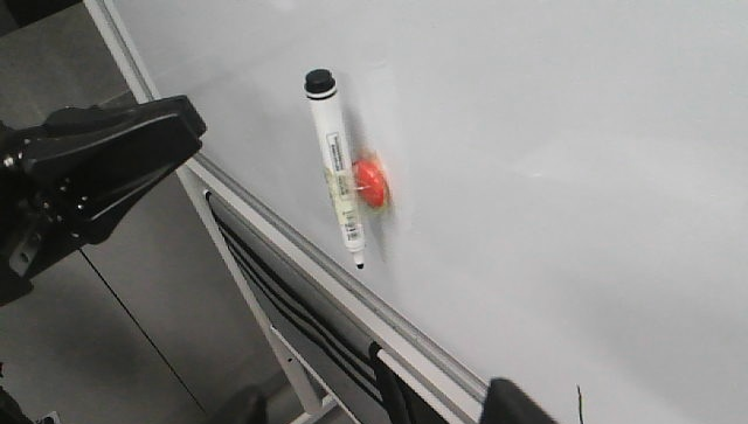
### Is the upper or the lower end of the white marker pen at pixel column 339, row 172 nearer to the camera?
The upper end

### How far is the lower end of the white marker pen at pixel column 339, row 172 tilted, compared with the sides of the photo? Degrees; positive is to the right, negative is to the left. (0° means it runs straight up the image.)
12

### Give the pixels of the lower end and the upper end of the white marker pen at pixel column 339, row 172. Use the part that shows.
column 360, row 268 and column 317, row 69

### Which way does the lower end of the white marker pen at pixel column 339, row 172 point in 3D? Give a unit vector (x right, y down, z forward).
[0.13, 0.73, 0.67]

